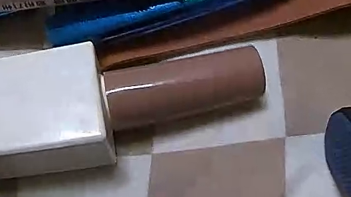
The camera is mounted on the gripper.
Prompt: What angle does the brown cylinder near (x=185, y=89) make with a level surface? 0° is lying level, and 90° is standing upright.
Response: 4 deg

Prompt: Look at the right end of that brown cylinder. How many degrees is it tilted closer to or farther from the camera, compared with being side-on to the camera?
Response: Farther from the camera by 6 deg

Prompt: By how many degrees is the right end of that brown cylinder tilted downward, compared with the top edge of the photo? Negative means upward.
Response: -13

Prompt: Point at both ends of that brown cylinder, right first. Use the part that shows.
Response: (x=264, y=70) and (x=105, y=107)

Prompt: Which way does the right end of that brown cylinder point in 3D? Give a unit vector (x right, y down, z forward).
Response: [0.97, -0.22, 0.06]

